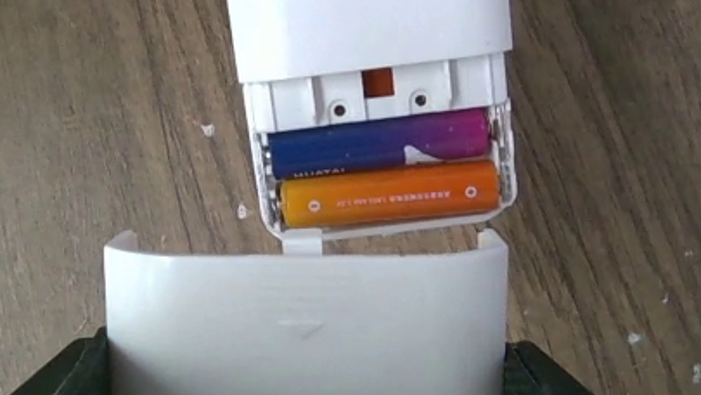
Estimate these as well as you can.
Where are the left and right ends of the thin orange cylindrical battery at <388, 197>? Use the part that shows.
<280, 208> and <498, 184>

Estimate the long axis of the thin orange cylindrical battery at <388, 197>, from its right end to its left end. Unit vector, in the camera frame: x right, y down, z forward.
[-0.99, 0.11, 0.04]

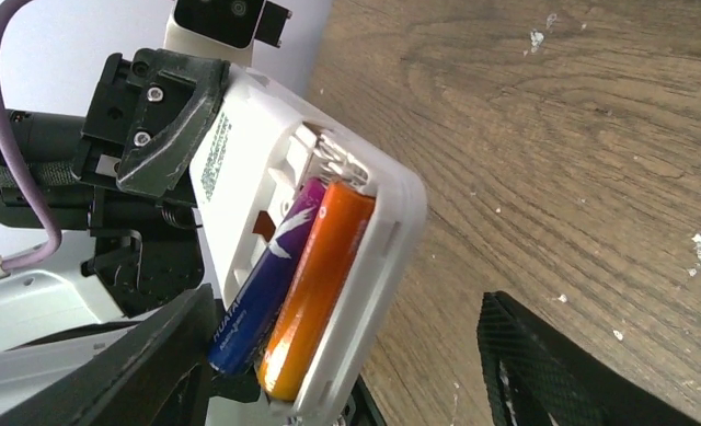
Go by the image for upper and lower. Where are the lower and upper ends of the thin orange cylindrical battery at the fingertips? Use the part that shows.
<272, 397> and <352, 186>

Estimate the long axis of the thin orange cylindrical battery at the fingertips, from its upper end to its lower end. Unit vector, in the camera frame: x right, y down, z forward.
[-0.35, 0.90, 0.27]

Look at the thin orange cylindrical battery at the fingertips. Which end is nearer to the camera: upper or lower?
upper

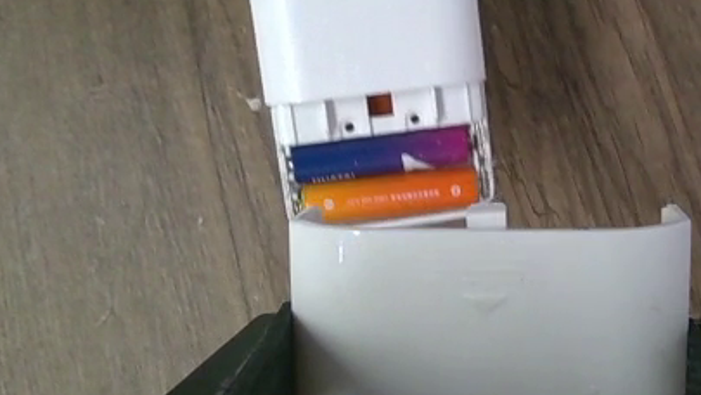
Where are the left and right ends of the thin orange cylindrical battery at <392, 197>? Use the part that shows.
<302, 206> and <479, 187>

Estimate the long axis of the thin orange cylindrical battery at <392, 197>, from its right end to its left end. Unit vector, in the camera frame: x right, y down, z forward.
[-0.99, 0.10, 0.07]

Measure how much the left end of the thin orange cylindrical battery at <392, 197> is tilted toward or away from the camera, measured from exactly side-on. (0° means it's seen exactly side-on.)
1 degree away

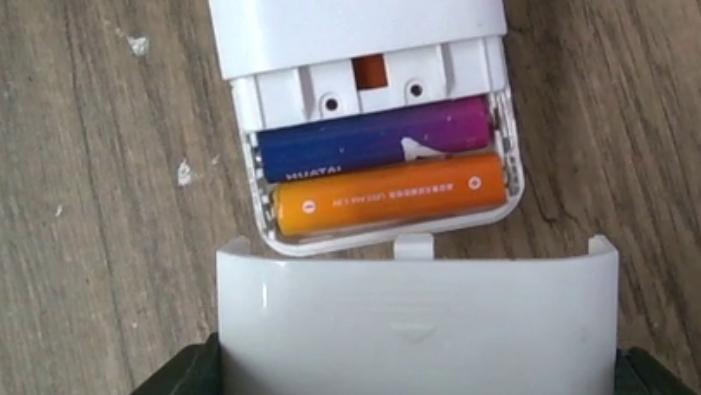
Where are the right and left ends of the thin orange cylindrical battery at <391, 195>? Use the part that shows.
<504, 178> and <275, 213>

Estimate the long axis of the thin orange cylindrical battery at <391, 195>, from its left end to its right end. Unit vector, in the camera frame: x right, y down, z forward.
[0.99, -0.15, -0.08]

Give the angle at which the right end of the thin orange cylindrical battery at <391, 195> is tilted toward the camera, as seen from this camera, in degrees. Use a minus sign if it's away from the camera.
1

